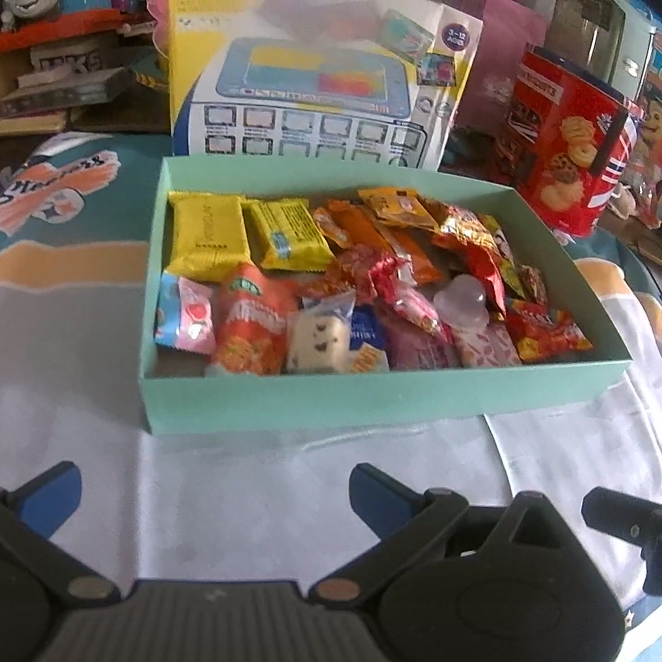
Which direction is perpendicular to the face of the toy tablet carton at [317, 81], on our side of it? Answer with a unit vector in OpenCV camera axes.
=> [0.07, 0.80, -0.59]
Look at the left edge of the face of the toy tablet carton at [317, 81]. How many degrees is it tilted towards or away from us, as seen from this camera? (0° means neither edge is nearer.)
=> 6 degrees towards.
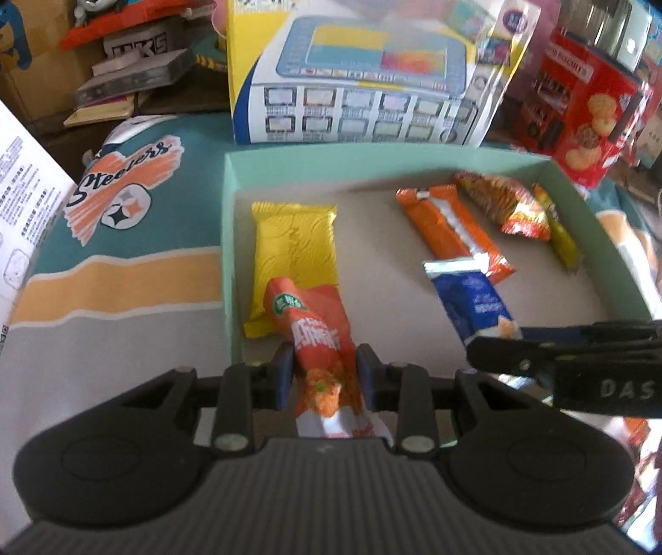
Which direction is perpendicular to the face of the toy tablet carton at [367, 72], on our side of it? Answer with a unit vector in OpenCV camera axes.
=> [0.09, 0.88, -0.47]
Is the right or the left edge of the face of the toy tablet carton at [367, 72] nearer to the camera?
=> Left.
